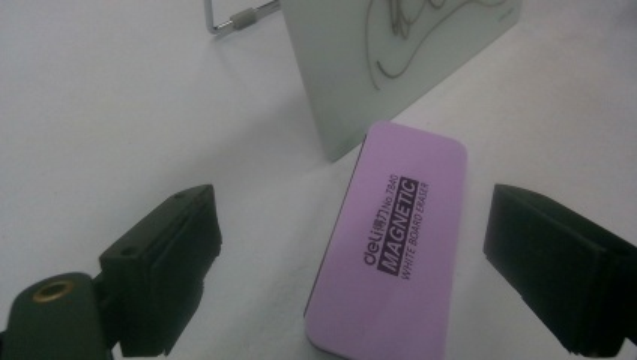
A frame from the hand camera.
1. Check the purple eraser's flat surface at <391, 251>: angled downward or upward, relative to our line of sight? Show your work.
Normal (right, down, forward): x=0.03, y=-0.52, z=-0.86
Result: up
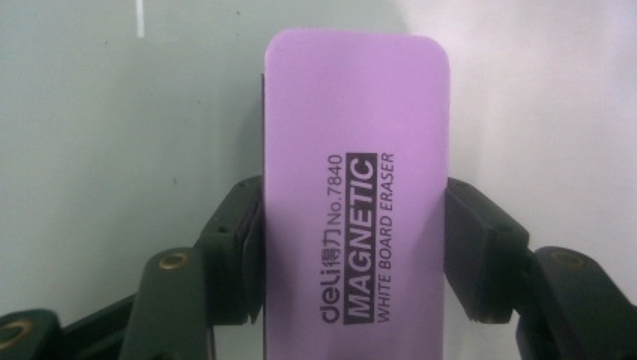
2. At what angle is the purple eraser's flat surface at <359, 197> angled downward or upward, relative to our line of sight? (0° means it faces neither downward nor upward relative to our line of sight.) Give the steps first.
Normal (right, down, forward): x=0.12, y=0.00, z=-0.99
Result: 3 degrees down
